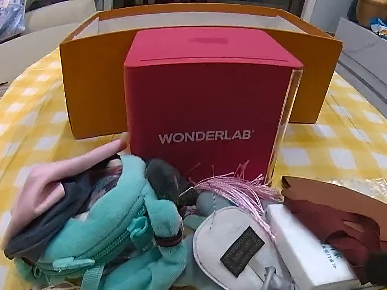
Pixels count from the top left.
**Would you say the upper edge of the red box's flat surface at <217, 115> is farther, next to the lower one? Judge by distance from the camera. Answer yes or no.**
No

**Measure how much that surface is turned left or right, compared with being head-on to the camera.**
Right by 10°

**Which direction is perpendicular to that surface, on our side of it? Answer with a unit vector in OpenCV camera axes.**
(0.10, 0.54, -0.84)

